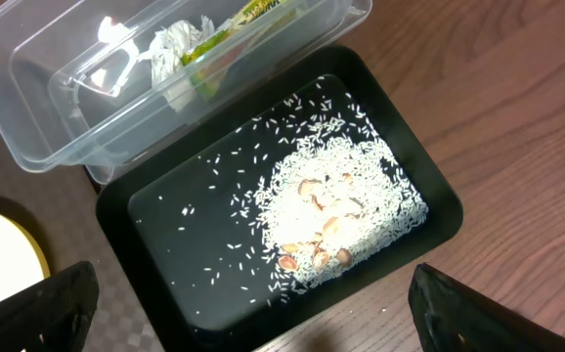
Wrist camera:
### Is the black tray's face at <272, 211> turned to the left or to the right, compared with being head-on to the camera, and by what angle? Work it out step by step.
Normal (right, down, forward): [-0.04, -0.09, -1.00]
Result: 4 degrees to the left

